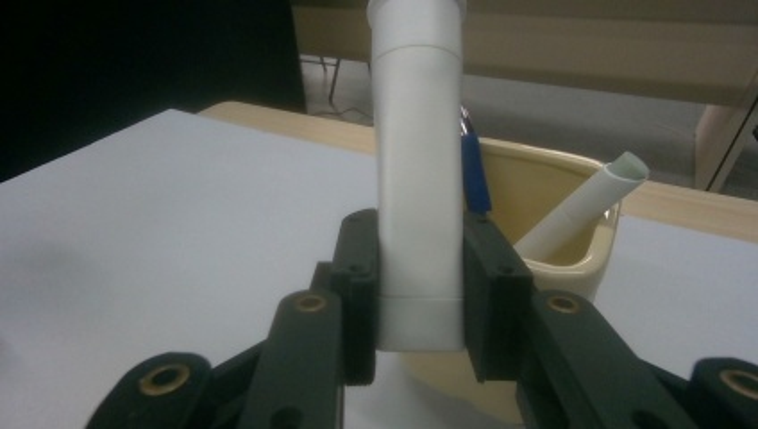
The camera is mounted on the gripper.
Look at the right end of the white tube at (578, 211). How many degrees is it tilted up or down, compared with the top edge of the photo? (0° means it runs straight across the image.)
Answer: 40° up
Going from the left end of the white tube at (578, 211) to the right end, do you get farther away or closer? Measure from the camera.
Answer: closer
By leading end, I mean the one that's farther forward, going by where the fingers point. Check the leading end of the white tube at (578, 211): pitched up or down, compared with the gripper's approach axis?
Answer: down
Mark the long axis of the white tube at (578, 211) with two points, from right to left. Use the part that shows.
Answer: (640, 159) and (522, 257)
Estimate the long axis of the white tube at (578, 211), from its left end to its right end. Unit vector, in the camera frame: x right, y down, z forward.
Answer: [0.43, -0.62, -0.66]
